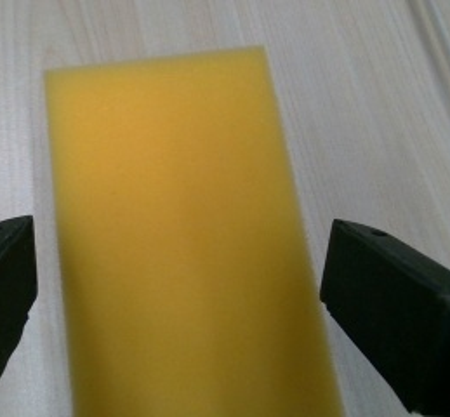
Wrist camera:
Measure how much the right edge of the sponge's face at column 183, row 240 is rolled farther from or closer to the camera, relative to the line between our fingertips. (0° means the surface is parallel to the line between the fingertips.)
0 degrees
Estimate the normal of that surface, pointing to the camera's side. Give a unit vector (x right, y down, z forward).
(0.22, -0.21, -0.95)
